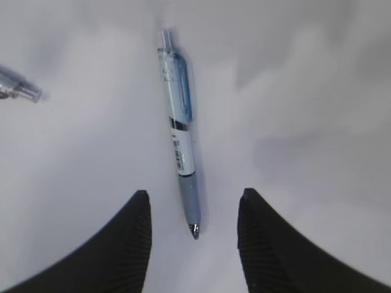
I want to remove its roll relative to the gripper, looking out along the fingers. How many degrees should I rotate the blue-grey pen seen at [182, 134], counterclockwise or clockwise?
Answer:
turn it clockwise by 6°
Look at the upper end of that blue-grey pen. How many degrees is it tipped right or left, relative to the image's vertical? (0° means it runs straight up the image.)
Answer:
left by 7°
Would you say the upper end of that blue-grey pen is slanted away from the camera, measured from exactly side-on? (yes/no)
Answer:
no
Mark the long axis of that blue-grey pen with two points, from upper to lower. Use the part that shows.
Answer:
[169, 29] and [194, 239]
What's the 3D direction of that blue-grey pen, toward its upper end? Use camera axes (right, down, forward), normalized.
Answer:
x=-0.10, y=-0.94, z=-0.32
